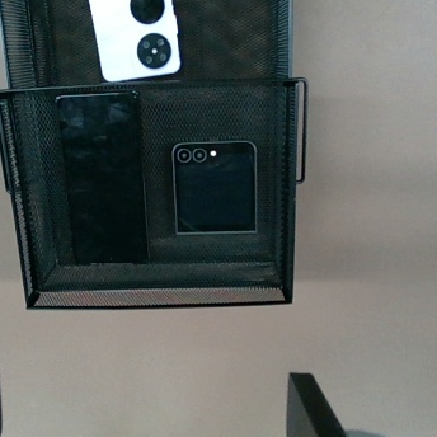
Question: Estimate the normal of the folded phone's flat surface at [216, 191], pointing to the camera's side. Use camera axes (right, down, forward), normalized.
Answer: x=-0.04, y=0.35, z=-0.94

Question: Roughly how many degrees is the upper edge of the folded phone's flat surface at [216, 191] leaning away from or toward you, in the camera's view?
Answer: Toward me by 17 degrees

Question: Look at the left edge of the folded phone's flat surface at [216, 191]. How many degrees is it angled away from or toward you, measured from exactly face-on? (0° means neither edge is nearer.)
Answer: Away from me by 3 degrees

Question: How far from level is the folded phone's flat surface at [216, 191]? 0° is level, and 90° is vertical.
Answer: 5 degrees

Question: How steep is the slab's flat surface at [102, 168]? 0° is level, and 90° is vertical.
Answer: 5 degrees

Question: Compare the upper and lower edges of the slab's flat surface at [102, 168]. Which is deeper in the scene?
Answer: The lower edge

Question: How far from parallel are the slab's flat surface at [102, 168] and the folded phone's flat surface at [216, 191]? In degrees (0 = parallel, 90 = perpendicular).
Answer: 3 degrees

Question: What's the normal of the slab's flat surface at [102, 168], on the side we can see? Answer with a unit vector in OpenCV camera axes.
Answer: x=0.01, y=0.38, z=-0.92

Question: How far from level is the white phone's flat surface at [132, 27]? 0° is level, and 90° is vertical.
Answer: 9 degrees

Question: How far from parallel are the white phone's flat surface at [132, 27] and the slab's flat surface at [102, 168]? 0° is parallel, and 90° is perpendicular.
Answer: 6 degrees

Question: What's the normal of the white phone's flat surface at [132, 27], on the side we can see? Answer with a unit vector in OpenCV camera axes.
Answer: x=0.07, y=0.45, z=-0.89

